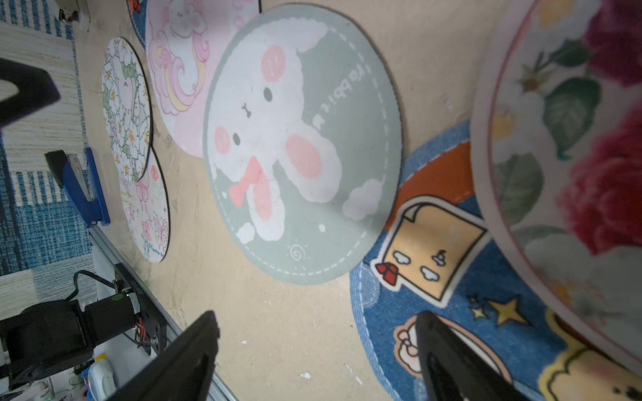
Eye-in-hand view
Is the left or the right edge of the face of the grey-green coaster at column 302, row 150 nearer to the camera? The right edge.
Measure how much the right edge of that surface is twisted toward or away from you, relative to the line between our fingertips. Toward me by 34 deg.
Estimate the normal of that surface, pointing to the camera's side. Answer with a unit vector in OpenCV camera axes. [-0.55, 0.16, -0.82]
